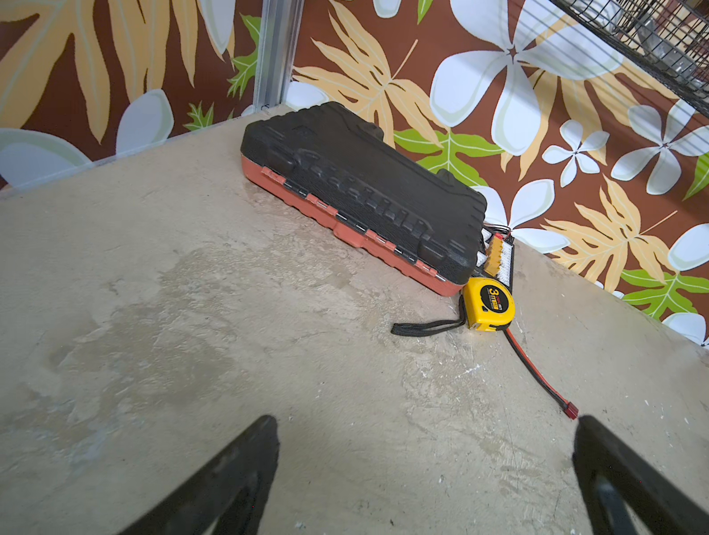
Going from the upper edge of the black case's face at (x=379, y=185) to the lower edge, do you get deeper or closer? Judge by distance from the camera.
Closer.
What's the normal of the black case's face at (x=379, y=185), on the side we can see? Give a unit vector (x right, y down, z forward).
x=0.30, y=-0.68, z=-0.67
